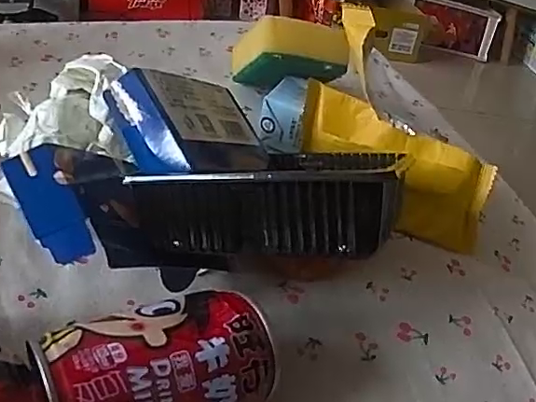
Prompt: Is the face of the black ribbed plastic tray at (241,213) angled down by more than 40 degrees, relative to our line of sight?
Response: No.

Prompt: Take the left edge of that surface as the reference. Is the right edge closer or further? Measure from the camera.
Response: Closer.

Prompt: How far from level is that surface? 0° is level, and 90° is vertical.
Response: 78 degrees.

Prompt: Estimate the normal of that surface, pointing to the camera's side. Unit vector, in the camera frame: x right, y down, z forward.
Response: x=-0.26, y=0.35, z=-0.90

